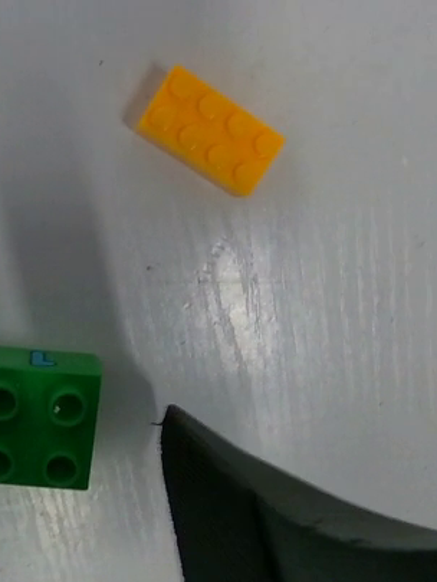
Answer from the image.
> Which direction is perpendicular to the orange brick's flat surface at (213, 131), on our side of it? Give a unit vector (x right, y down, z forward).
(0.26, 0.16, -0.95)
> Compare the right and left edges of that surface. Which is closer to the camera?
Left
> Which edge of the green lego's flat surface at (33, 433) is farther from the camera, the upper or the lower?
Lower
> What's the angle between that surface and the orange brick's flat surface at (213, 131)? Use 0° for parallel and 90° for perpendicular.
2°
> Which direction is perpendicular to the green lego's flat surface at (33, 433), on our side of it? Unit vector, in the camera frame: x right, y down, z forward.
(0.29, 0.14, -0.95)
